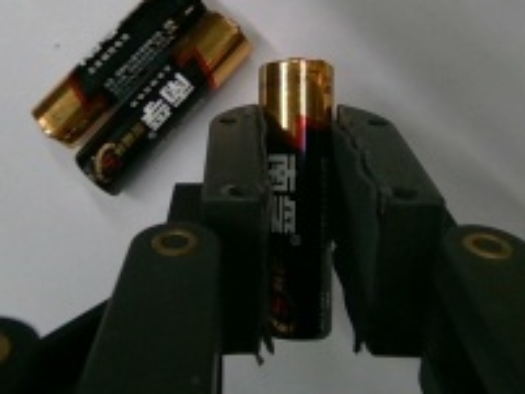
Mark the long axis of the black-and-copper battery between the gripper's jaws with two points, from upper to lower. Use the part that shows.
(297, 58) and (303, 338)
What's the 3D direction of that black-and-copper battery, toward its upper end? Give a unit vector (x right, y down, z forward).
(-0.01, -1.00, 0.01)
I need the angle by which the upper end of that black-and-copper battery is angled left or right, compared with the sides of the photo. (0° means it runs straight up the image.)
1° left
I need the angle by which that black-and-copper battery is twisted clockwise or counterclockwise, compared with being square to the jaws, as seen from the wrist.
1° counterclockwise
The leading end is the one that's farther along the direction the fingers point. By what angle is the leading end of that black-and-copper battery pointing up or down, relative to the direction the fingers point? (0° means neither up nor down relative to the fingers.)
64° up
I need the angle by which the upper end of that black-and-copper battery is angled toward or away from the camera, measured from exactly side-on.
1° away from the camera
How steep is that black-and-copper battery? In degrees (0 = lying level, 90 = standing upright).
5°
